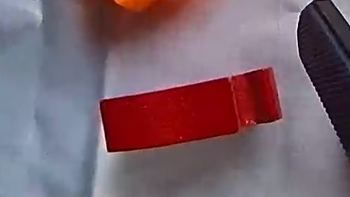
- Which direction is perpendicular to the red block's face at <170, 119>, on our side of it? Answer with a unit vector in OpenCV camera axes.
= (-0.28, 0.22, -0.93)
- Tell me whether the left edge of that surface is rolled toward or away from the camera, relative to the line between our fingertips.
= Away
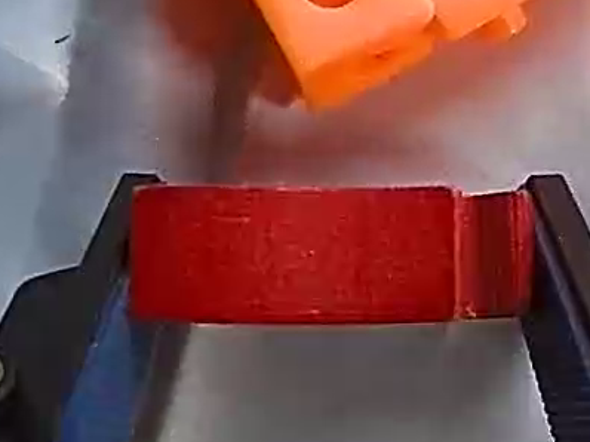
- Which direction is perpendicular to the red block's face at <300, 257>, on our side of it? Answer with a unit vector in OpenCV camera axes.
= (-0.08, -0.01, -1.00)
